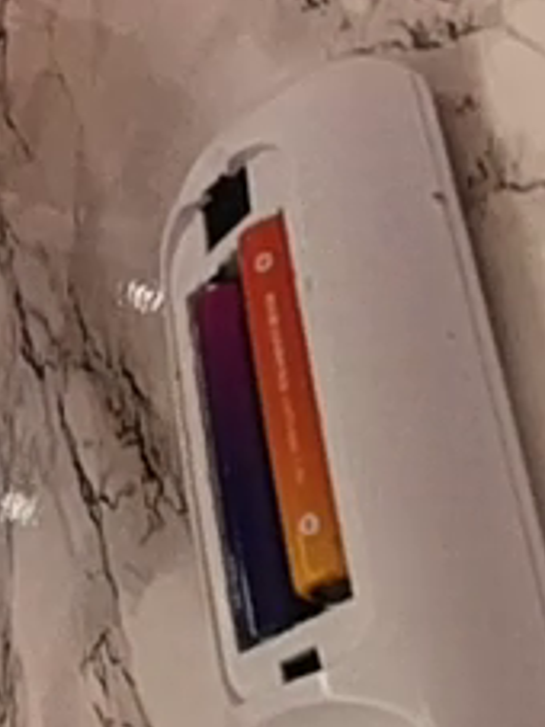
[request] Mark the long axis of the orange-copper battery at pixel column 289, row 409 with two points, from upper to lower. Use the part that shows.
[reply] column 258, row 218 and column 324, row 599
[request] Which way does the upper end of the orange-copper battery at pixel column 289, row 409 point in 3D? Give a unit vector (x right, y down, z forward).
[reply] (-0.15, -0.90, 0.42)
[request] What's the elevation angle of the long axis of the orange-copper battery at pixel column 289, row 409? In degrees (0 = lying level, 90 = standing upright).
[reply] 1 deg
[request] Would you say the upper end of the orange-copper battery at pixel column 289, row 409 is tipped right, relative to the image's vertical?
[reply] No
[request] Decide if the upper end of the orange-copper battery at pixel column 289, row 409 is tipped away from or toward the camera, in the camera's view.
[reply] Away
